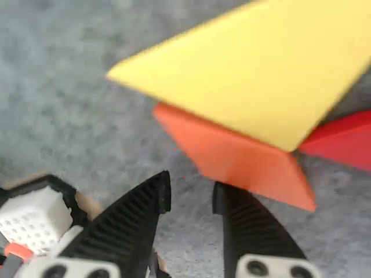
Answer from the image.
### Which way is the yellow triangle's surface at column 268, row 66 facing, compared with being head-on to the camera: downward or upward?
down

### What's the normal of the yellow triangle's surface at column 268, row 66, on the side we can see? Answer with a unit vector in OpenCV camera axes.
x=-0.28, y=0.58, z=-0.76

